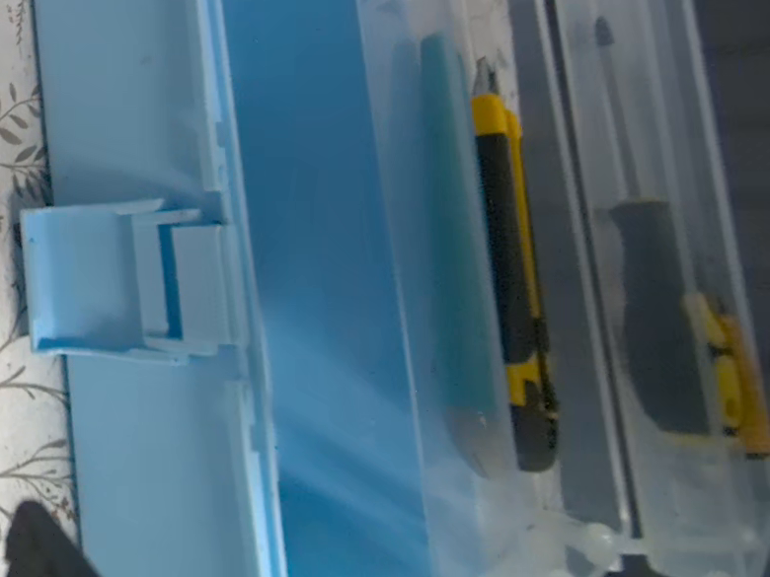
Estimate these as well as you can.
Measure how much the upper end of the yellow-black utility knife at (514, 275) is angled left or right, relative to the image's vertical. 7 deg left
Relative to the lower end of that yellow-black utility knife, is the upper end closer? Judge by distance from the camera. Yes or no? No
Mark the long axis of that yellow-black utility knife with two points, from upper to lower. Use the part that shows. (491, 92) and (538, 472)
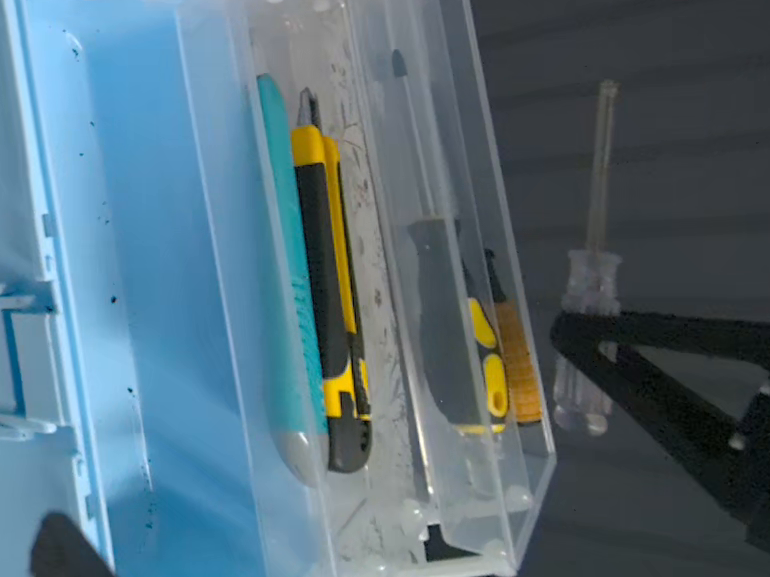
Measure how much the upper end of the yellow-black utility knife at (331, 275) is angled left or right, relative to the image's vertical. 7 deg left
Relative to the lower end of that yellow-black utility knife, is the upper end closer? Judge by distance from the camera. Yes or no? No
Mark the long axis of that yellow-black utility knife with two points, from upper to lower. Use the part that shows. (308, 93) and (356, 474)
